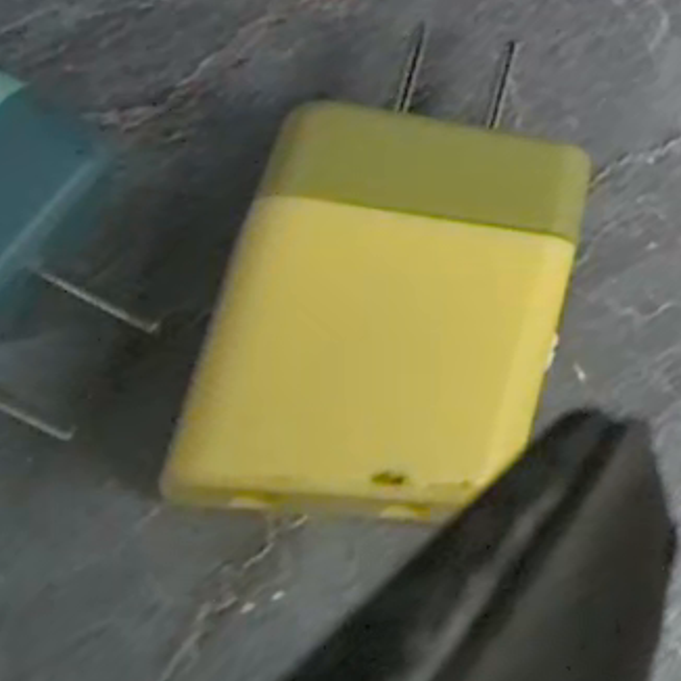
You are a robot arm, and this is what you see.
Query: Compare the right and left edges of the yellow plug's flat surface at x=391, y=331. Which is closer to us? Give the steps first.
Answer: Normal (right, down, forward): [0.12, -0.12, -0.99]
Result: left
